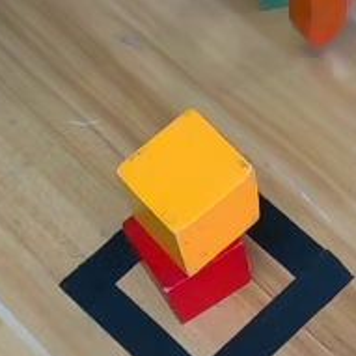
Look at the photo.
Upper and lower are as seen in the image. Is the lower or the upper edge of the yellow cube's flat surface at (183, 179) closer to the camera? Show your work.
Normal (right, down, forward): (-0.16, -0.53, -0.83)
Result: The lower edge
